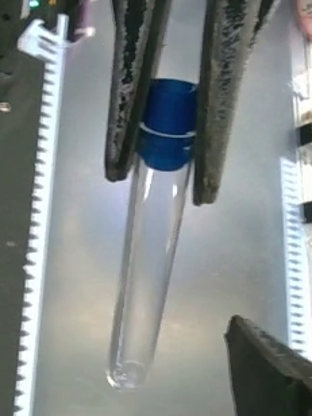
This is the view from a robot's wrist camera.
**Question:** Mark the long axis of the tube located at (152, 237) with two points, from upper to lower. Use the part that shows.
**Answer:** (173, 79) and (132, 391)

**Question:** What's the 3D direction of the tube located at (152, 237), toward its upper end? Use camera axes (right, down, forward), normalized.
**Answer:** x=0.11, y=-0.88, z=-0.46

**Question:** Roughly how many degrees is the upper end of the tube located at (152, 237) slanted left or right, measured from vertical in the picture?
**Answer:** 7 deg right.

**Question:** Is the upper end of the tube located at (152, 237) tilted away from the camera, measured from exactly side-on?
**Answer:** No.

